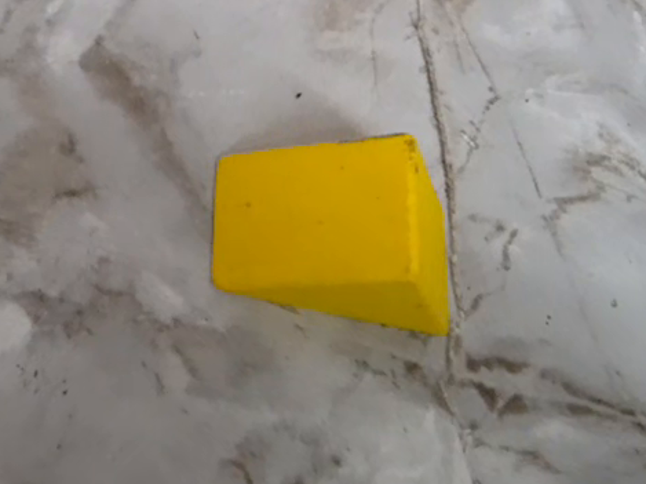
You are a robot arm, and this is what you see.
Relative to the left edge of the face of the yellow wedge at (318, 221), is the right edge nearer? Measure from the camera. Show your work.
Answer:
Normal (right, down, forward): x=-0.25, y=-0.32, z=-0.91
Result: yes
